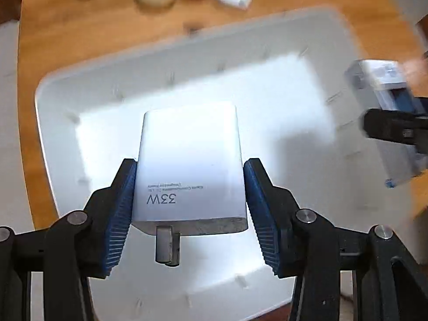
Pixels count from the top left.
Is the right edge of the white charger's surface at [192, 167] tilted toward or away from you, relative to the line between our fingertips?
Toward
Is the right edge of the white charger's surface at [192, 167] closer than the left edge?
Yes
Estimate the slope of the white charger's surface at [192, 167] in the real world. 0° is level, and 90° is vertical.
21 degrees
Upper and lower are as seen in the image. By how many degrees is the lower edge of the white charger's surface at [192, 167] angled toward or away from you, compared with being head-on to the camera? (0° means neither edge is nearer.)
21 degrees toward
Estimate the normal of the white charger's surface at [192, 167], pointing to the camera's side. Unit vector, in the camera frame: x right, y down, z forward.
[-0.08, -0.37, -0.92]
